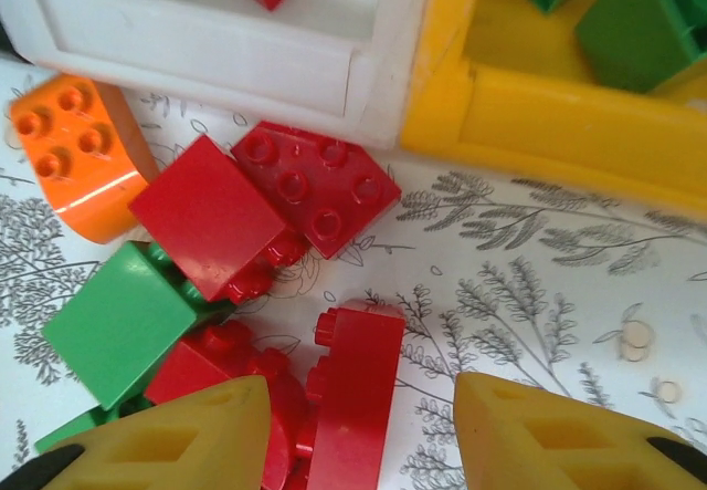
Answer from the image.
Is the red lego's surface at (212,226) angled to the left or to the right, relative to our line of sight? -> To the left.
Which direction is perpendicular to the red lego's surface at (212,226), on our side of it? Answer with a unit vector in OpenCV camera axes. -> (-0.09, -0.04, -1.00)
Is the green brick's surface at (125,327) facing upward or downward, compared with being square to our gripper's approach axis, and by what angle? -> Upward by 30°.
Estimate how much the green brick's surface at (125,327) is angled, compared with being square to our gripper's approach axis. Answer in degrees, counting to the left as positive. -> 5
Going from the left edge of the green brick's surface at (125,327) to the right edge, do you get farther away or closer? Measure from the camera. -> Closer.
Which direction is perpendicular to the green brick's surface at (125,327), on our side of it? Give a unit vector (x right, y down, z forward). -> (-0.08, -0.04, -1.00)
